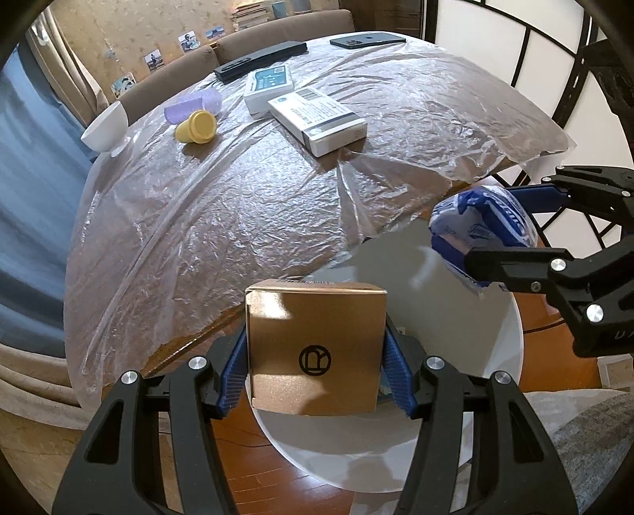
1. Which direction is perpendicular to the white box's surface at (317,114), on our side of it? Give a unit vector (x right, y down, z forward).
x=-0.12, y=-0.42, z=-0.90
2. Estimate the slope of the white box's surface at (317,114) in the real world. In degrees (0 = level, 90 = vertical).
1 degree
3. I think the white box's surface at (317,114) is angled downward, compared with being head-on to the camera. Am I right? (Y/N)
N
